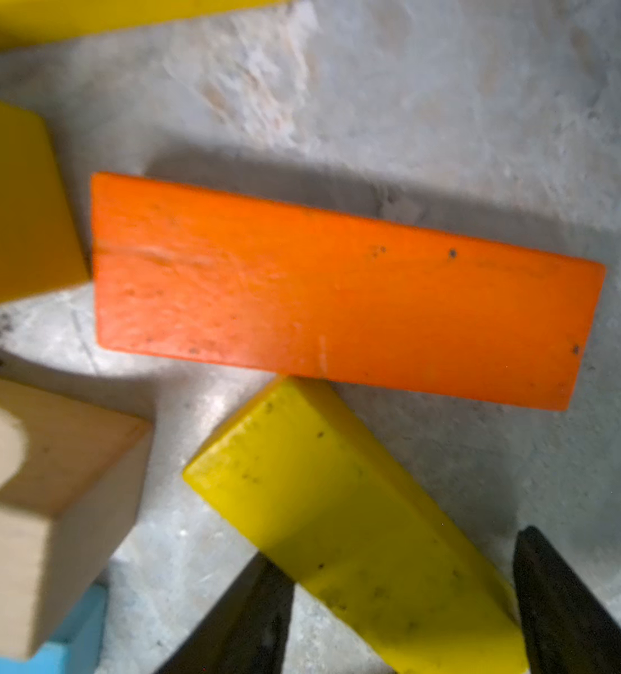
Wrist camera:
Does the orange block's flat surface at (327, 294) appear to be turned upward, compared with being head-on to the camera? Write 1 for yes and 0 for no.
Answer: 0
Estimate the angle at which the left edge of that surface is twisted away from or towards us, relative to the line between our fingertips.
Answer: 5° towards
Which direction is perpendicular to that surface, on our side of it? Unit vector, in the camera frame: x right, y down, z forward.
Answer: [-0.12, 0.29, -0.95]
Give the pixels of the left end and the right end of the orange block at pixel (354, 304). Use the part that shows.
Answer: (84, 256) and (590, 346)
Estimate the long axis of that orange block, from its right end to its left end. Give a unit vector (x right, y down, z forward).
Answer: [-0.98, -0.15, 0.08]
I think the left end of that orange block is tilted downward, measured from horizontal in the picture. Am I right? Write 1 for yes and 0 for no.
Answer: 0
